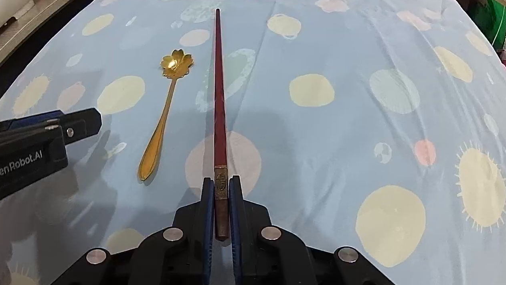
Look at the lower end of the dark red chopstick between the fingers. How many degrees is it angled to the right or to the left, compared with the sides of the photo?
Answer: 1 degree to the right
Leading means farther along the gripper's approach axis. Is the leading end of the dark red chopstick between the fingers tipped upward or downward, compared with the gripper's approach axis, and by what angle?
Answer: 34 degrees upward
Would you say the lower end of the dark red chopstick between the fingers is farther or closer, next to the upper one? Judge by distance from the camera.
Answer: closer
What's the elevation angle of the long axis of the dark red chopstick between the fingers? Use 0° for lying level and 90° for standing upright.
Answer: 3 degrees
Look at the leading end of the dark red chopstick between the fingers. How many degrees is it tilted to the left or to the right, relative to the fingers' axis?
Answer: 2 degrees to the left
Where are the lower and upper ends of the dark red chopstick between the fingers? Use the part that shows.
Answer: (222, 241) and (217, 9)
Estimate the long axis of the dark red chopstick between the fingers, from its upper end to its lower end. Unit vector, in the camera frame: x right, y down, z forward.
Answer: (0.10, 0.80, -0.59)
